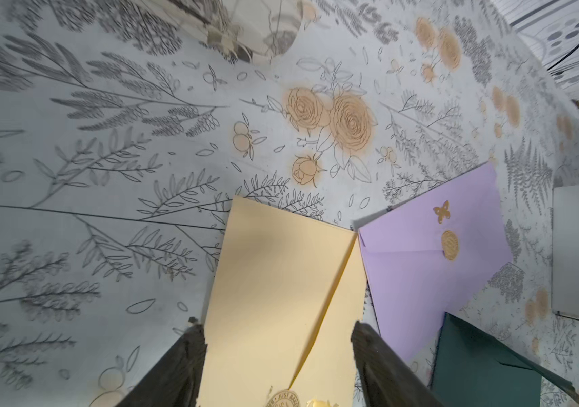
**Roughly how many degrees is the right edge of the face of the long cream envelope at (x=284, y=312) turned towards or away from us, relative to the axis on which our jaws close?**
away from us by 26 degrees

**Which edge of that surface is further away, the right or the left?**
the right edge

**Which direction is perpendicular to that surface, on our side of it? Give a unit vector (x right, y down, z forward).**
[0.49, -0.07, -0.87]

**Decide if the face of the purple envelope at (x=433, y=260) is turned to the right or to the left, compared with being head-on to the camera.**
to the right

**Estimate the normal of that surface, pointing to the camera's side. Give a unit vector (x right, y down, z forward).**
[0.50, -0.06, -0.86]

